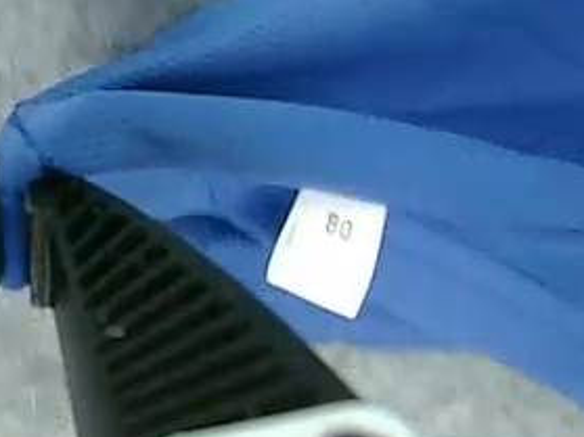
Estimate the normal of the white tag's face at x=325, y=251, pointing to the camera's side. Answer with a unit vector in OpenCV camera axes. [0.22, 0.53, -0.82]
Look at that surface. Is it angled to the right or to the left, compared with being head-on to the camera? right
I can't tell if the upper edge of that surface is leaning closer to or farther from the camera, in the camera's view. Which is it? closer
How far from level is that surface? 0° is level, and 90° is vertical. 11 degrees
